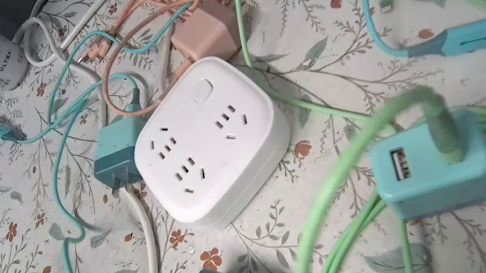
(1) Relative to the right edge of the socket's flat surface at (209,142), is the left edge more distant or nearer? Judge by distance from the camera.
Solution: more distant
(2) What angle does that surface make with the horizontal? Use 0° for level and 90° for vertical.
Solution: 1 degree
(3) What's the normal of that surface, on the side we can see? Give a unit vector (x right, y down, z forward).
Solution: x=-0.50, y=-0.42, z=-0.76
